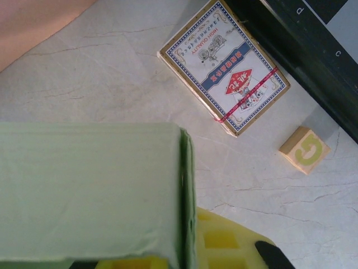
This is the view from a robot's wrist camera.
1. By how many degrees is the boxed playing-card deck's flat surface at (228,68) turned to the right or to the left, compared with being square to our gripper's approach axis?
6° right
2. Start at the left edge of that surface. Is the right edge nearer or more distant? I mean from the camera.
More distant
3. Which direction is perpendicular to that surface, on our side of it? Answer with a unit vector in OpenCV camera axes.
[0.10, 0.18, -0.98]
